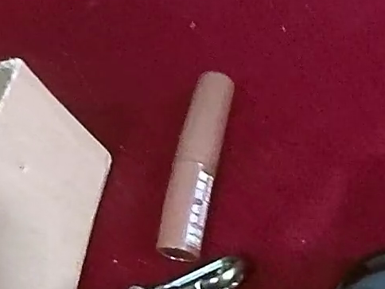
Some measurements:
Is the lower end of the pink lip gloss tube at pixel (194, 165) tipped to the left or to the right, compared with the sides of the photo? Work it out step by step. Ends: lower (175, 259); upper (220, 73)
Result: to the left
